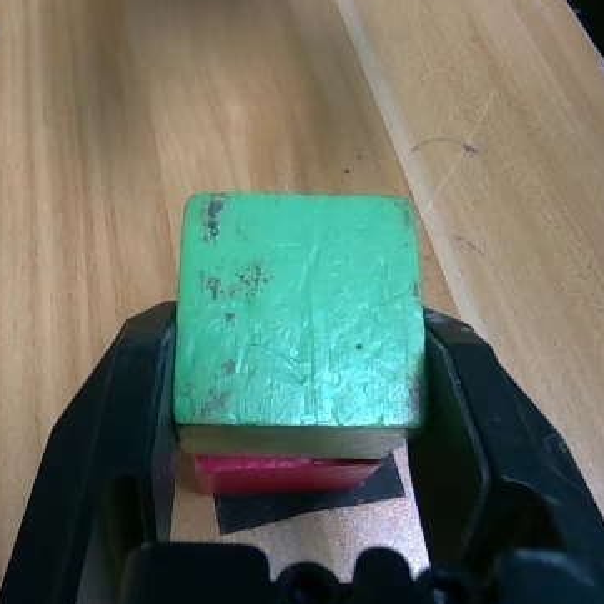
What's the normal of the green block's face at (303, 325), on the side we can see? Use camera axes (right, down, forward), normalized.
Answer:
(0.08, -0.37, -0.93)
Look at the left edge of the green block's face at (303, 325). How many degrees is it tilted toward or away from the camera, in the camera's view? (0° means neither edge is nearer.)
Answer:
5° toward.
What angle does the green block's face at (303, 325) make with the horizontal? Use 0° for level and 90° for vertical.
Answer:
8°.
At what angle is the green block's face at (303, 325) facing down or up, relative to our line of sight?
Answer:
20° up.
